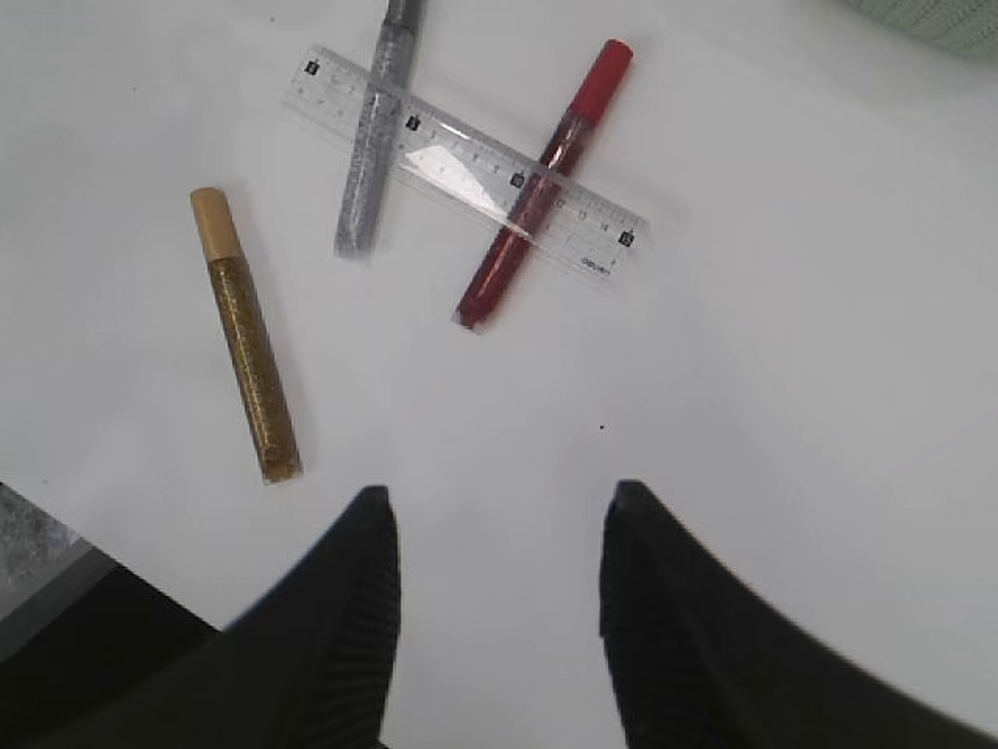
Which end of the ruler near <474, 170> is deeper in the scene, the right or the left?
The left end
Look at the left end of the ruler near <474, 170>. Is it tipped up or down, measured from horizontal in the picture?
Up
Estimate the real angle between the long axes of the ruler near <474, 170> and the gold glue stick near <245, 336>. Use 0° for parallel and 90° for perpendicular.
42°
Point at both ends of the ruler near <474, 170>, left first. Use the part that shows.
<297, 66> and <637, 266>
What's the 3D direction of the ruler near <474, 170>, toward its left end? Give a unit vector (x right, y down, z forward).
x=-0.84, y=-0.53, z=0.12
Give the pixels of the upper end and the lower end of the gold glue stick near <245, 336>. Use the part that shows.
<204, 188> and <284, 479>
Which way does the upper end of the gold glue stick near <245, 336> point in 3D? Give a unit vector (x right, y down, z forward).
x=-0.28, y=-0.96, z=0.04
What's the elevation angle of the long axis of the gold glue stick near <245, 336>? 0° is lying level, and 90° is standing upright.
0°
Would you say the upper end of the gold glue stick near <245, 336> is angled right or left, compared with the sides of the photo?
Left
